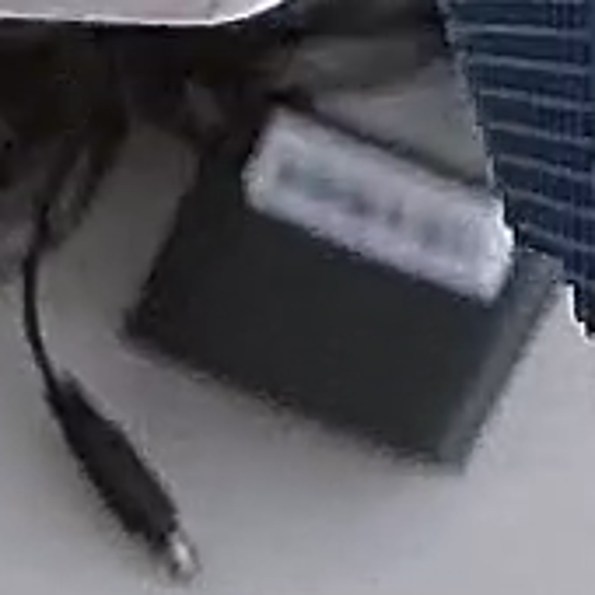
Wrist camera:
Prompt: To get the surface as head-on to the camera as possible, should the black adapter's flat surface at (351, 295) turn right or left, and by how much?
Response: Turn it left by 2 deg.

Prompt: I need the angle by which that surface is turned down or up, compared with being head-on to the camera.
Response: Down by 2 deg.

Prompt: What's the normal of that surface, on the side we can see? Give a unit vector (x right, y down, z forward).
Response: [0.00, 0.03, -1.00]

